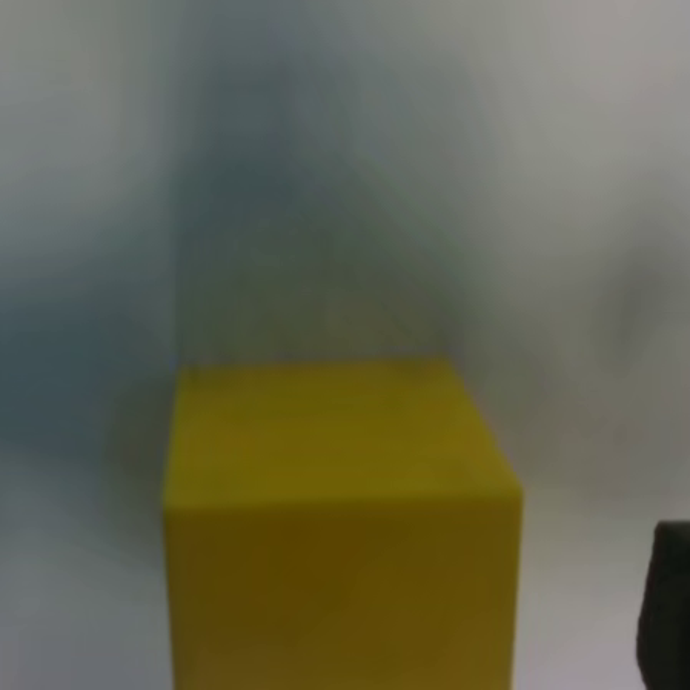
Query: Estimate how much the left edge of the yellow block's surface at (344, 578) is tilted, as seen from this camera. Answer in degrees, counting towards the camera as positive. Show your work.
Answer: Normal (right, down, forward): x=0.09, y=0.29, z=-0.95
Result: 6
